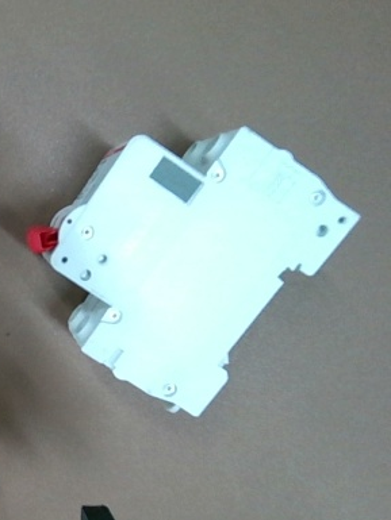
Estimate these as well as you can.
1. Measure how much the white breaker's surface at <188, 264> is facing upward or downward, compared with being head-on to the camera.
6 deg down.
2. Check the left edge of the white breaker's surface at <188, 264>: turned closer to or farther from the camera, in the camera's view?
Closer.
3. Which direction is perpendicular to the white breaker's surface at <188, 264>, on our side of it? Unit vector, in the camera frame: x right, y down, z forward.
(0.33, 0.09, -0.94)
